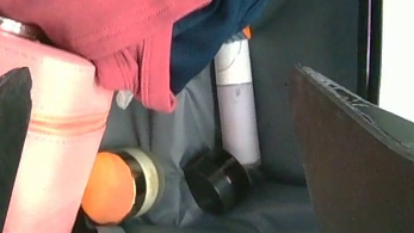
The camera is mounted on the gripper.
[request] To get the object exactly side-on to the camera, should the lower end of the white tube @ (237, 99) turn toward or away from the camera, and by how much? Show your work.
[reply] Ends: lower (242, 168); upper (232, 33)
Axis, upper to lower (right, down, forward): [0.06, 0.99, 0.16]
Result: turn it toward the camera by 8°
